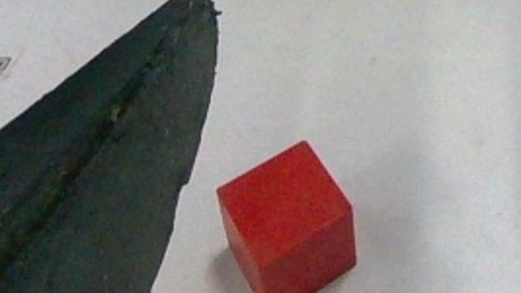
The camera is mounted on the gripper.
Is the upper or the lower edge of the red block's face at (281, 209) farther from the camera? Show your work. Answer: Normal (right, down, forward): [-0.09, -0.61, -0.79]
Result: the upper edge
